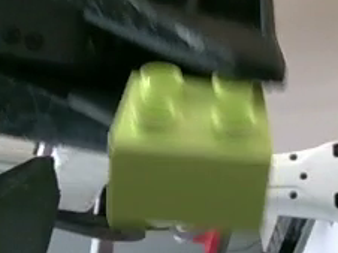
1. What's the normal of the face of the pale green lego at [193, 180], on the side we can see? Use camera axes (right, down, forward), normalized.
(-0.19, 0.43, -0.88)
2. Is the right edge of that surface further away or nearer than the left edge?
Nearer.
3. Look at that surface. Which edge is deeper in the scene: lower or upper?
The lower edge.
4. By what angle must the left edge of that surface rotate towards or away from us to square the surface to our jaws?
Turn it towards us by 4°.
